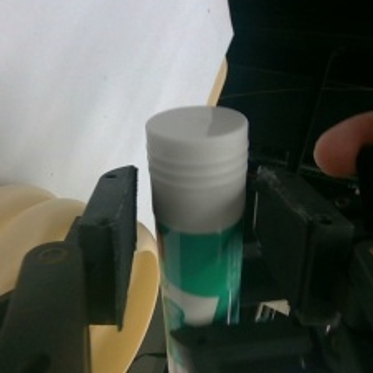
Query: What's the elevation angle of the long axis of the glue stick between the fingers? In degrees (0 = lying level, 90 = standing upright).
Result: 9 deg
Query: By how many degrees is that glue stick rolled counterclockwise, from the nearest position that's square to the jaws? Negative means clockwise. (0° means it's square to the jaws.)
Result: 5
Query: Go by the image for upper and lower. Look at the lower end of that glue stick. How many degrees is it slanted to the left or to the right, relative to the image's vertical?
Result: to the right by 3 deg
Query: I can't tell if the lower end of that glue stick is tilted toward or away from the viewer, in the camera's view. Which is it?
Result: away from the viewer
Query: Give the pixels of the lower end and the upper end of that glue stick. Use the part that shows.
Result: (205, 332) and (194, 107)
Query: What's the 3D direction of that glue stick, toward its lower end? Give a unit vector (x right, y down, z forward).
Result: x=0.06, y=0.93, z=0.36
